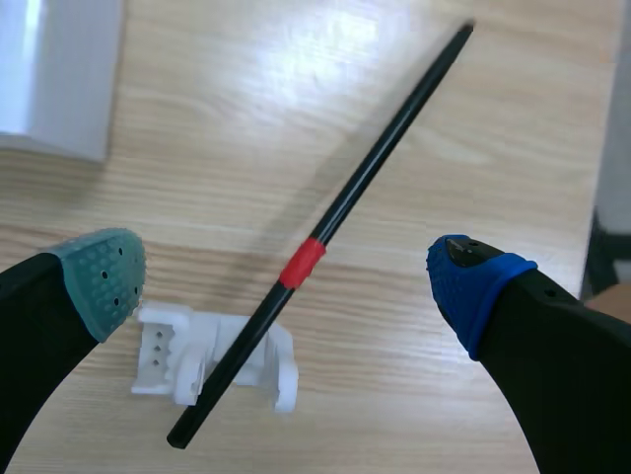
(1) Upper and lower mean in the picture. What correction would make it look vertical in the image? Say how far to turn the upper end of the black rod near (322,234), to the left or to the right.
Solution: Turn it 35° left.
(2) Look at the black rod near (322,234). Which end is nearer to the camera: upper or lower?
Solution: Lower.
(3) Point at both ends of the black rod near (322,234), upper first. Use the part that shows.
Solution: (471,21) and (173,446)
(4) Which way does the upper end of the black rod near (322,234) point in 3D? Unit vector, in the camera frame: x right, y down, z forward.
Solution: [0.57, -0.80, 0.18]
